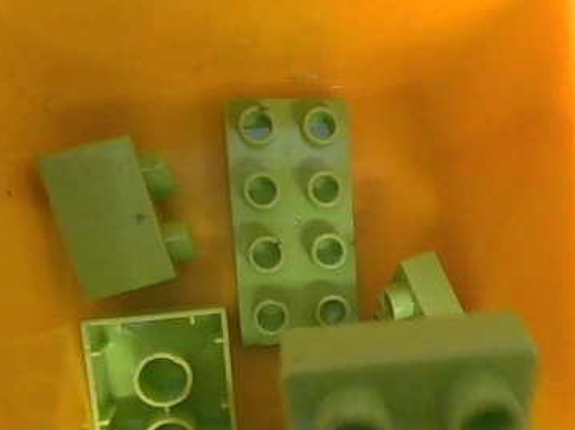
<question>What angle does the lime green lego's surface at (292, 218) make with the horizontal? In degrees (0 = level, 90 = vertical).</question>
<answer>2 deg</answer>
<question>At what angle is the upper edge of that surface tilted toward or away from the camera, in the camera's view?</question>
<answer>away by 5 deg</answer>
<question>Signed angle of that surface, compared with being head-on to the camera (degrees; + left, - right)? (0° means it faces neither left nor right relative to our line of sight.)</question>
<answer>-4</answer>
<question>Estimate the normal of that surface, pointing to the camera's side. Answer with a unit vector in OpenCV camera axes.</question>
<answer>(0.07, -0.10, -0.99)</answer>
